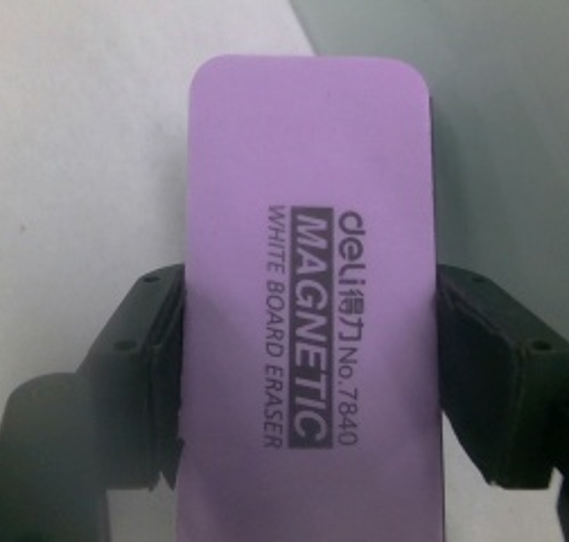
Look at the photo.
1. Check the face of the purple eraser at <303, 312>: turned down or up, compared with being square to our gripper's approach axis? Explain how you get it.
Normal (right, down, forward): [0.04, -0.07, -1.00]
Fingers: [-0.05, -0.31, 0.95]
Result: Up.
